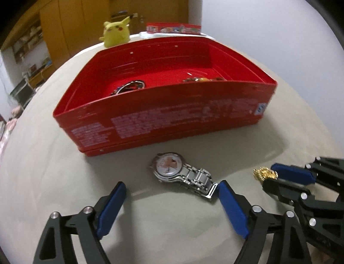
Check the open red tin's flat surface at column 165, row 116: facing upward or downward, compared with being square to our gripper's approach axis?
down
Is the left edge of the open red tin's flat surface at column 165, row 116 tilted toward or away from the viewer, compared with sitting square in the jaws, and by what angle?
13° toward
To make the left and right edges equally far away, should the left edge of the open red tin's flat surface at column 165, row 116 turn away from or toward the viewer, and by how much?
turn it 15° away from the viewer
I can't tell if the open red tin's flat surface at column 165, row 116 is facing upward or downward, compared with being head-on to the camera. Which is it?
down
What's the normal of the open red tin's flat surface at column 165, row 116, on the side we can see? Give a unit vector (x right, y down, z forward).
[0.23, 0.74, -0.64]
